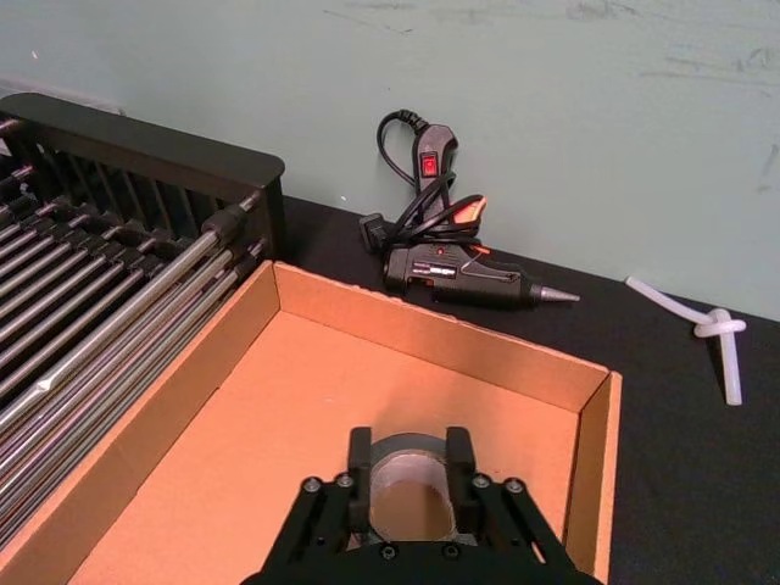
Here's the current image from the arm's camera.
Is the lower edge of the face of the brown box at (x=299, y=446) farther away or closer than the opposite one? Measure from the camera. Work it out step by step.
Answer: Normal (right, down, forward): [0.04, -0.72, -0.70]
Result: closer
